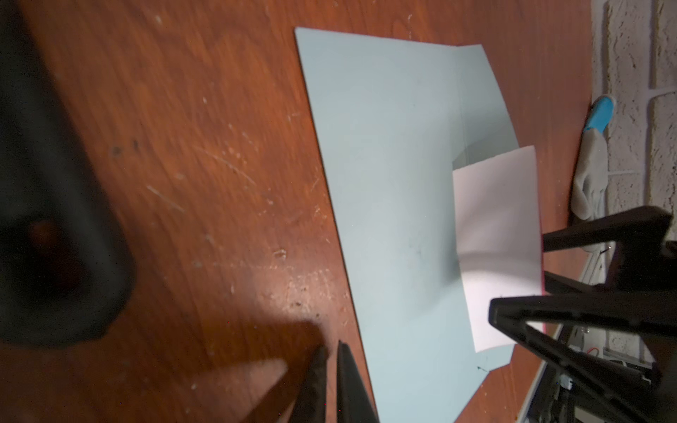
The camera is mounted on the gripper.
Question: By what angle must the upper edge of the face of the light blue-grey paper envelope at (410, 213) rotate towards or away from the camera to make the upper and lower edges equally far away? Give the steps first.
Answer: Normal (right, down, forward): (0.57, 0.00, -0.82)
Result: Turn it away from the camera by 1 deg.

